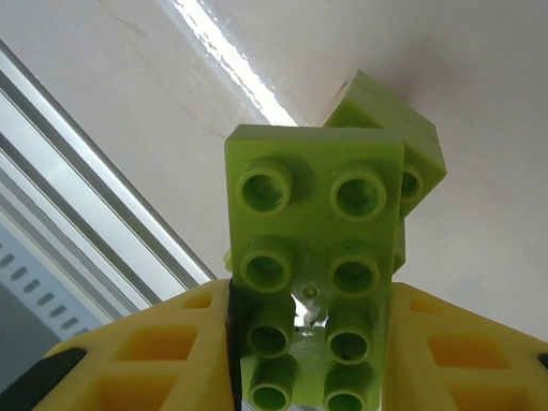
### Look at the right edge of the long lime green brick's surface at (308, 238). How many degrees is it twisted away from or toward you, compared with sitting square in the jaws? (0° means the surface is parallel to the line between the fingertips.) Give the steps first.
Normal (right, down, forward): x=-0.15, y=0.42, z=-0.90
Line between the fingertips: x=1.00, y=0.01, z=-0.08
Result: 4° toward

